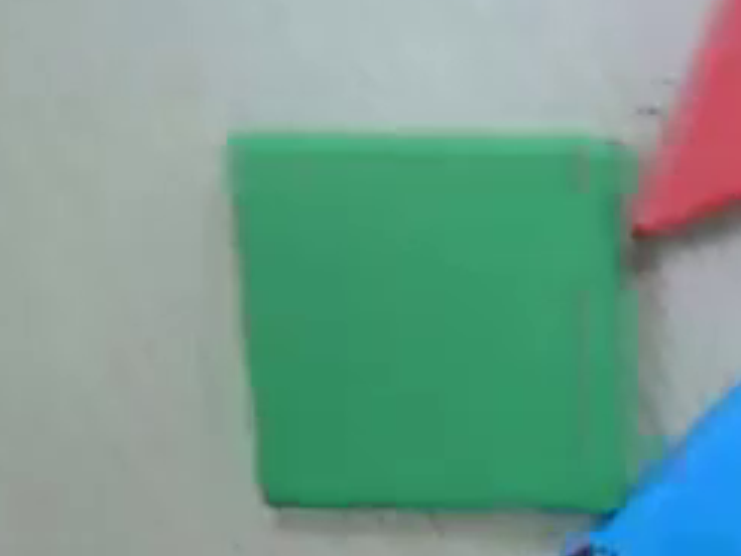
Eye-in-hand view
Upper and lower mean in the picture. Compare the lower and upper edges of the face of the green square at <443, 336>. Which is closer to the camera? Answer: Upper
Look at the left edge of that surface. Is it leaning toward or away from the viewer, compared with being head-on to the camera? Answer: Away
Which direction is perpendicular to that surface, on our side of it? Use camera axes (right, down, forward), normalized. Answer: (-0.23, 0.14, -0.96)
